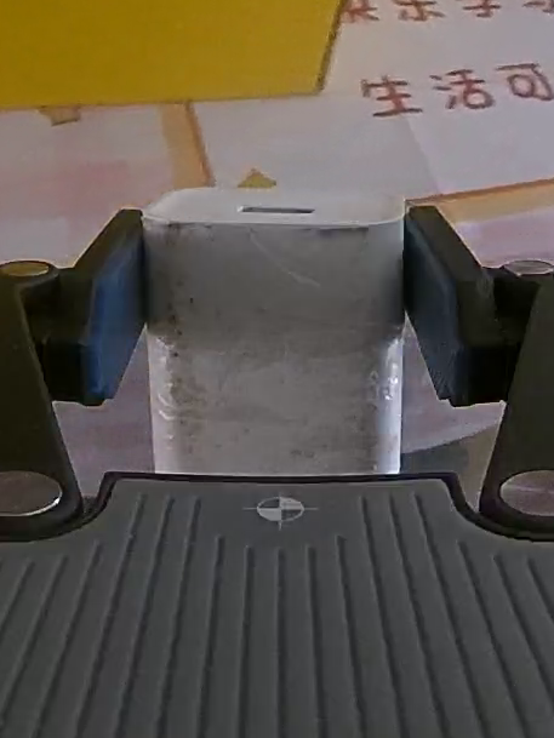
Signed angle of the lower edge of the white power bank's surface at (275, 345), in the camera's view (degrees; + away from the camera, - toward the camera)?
27
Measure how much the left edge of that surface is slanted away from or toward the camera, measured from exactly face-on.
away from the camera by 2 degrees
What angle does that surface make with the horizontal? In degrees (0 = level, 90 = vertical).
59 degrees
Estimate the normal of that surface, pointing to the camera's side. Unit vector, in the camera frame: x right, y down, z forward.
[-0.03, 0.48, -0.88]
